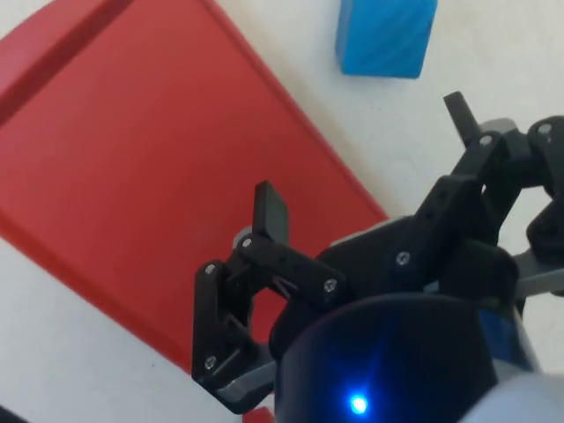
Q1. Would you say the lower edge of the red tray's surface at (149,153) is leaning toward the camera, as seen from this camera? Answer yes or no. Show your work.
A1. Normal (right, down, forward): [0.02, 0.56, -0.83]
Result: No.

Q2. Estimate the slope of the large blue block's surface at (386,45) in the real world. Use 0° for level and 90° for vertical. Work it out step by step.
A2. Normal (right, down, forward): [-0.02, 0.57, -0.82]
Up: [0.02, 0.56, -0.83]
Result: 2°.

